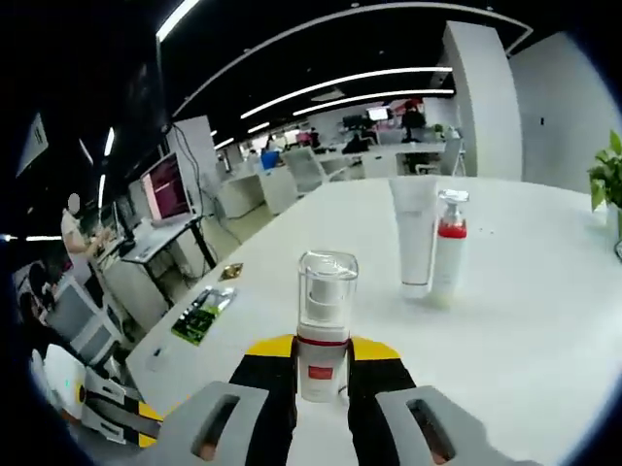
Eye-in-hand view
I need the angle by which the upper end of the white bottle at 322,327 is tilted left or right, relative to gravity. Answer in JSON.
{"direction": "right", "degrees": 21}

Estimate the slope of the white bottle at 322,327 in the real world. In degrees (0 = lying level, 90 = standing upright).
65 degrees.

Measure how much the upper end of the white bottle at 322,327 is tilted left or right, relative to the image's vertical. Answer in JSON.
{"direction": "right", "degrees": 3}

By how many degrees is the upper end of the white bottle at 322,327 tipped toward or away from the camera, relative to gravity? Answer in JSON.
{"direction": "away", "degrees": 15}

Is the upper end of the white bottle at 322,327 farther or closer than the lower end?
Closer.

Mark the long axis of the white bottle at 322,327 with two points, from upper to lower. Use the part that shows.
327,250 and 317,402

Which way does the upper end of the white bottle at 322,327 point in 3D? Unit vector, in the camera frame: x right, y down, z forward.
(0.04, -0.99, -0.11)

